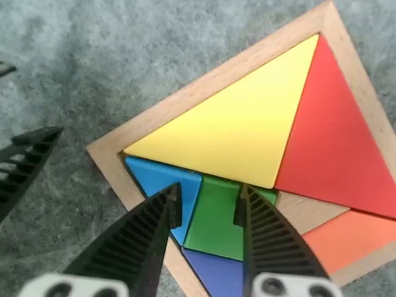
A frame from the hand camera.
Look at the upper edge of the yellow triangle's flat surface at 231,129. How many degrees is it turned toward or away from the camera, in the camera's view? 5 deg toward
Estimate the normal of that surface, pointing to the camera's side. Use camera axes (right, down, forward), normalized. x=-0.02, y=0.15, z=-0.99
